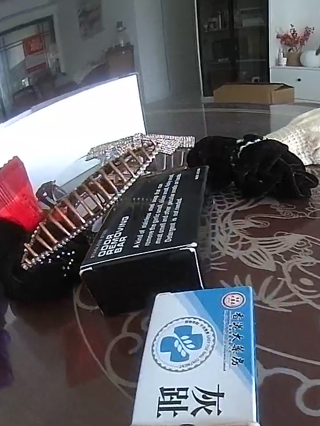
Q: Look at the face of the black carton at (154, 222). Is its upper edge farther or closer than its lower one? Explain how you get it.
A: Normal (right, down, forward): (-0.27, -0.86, -0.44)
Result: Farther.
